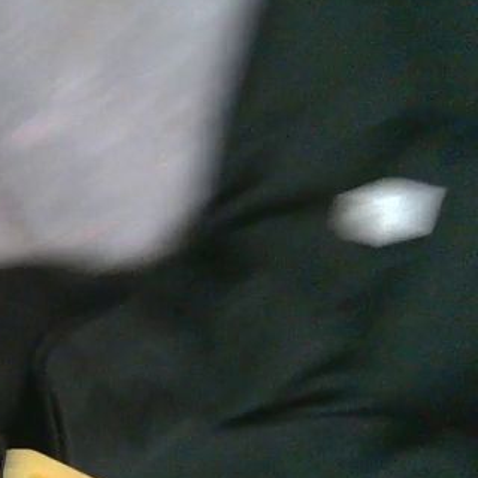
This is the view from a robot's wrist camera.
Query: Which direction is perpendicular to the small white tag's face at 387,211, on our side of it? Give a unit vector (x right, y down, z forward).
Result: x=0.44, y=-0.11, z=-0.89
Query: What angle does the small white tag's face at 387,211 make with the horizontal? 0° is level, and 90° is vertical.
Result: 17°
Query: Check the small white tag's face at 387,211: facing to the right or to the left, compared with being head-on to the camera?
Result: Right
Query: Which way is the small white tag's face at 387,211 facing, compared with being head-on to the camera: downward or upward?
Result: Up
